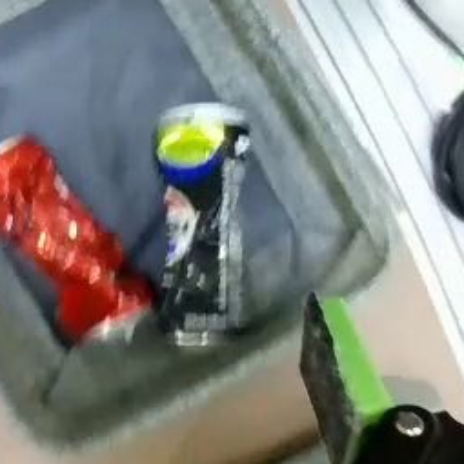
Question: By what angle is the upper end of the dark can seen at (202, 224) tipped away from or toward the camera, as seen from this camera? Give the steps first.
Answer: Ends: upper (200, 104); lower (203, 345)
Axis, lower to upper (right, down, forward): x=-0.02, y=-0.99, z=0.10
Result: away from the camera by 7°

